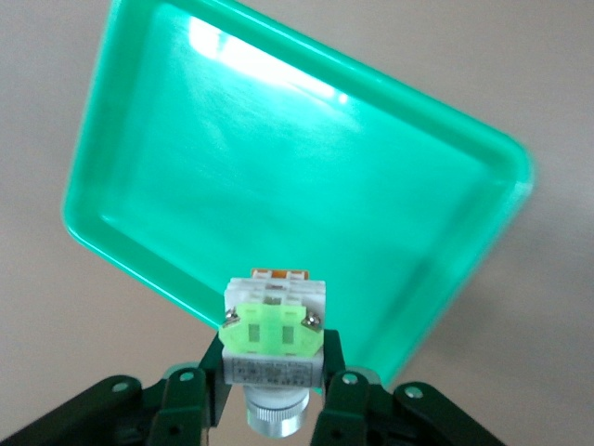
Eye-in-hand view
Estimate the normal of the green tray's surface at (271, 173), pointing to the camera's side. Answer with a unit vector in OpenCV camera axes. [-0.27, 0.23, -0.94]
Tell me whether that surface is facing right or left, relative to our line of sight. Left.
